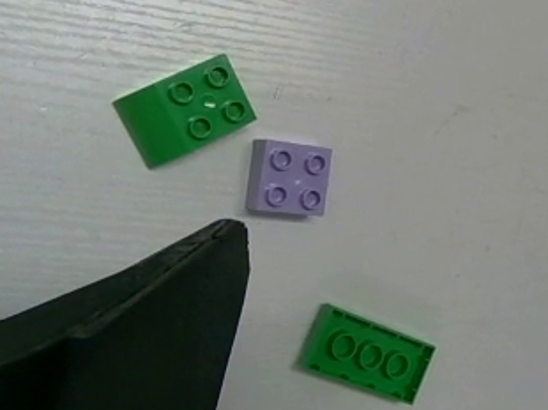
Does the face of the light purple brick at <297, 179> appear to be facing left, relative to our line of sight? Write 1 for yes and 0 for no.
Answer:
0
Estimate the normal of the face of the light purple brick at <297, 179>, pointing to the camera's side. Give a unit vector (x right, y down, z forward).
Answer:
(0.29, 0.03, -0.96)
